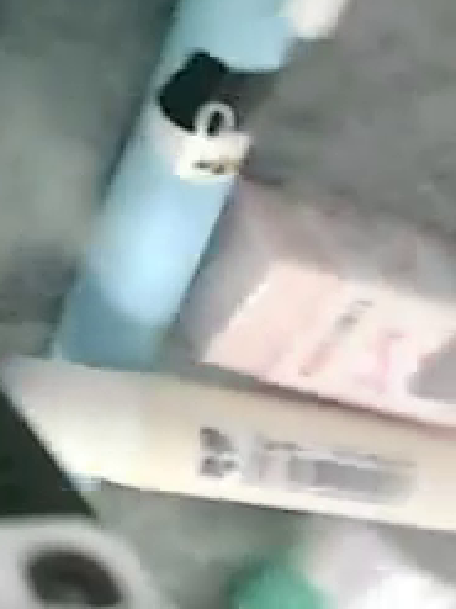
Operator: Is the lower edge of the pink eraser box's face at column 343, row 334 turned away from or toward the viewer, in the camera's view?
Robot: away from the viewer
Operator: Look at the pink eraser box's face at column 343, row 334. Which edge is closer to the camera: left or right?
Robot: the left edge
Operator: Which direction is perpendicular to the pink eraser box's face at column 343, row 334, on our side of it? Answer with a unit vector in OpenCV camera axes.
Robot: [0.31, 0.67, -0.68]
